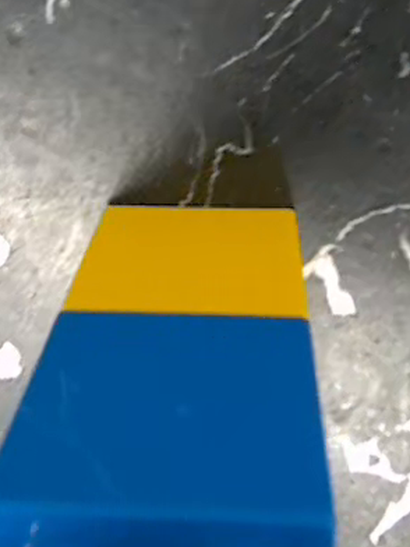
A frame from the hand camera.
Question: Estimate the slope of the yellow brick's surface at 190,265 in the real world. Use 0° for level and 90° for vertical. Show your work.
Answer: Normal (right, down, forward): (0.02, -0.91, -0.42)
Up: (-0.08, 0.39, -0.92)
Result: 88 degrees

